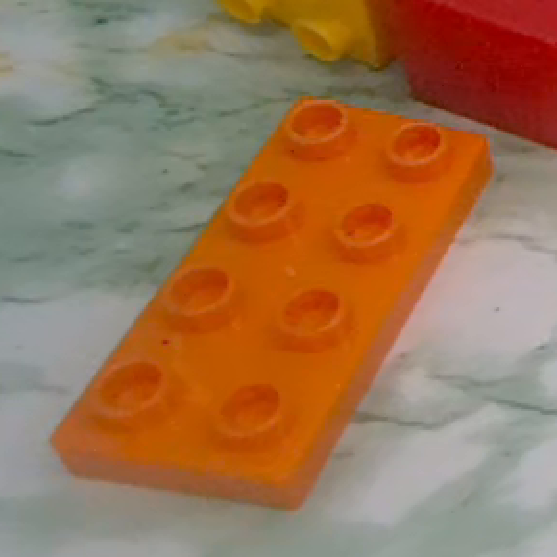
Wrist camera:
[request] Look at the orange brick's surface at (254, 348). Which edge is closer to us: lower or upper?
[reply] lower
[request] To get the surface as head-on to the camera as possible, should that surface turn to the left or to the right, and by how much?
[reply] turn it right by 17°
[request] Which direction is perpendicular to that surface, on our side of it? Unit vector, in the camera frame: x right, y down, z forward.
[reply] [-0.24, -0.54, -0.81]
